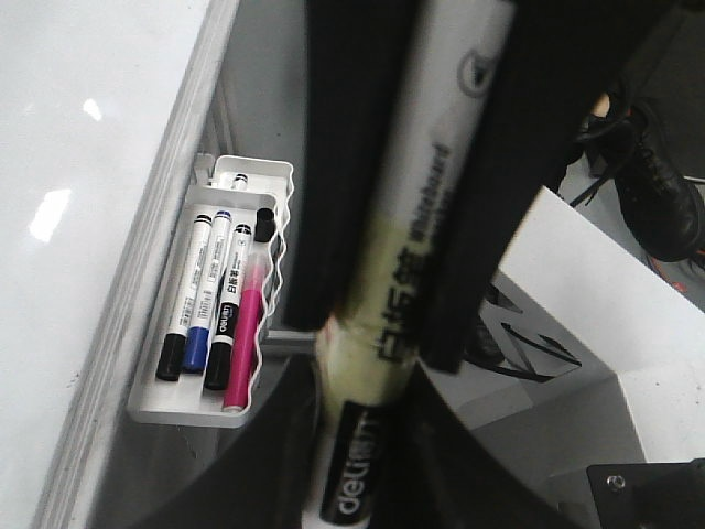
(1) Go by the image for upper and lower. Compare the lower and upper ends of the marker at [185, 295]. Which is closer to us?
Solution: The lower end
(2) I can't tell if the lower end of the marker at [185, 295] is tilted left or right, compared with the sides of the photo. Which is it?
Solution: Left
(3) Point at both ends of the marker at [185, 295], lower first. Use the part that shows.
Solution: [165, 380] and [205, 215]
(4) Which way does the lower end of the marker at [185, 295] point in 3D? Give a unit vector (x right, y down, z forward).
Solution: x=-0.02, y=0.82, z=-0.57
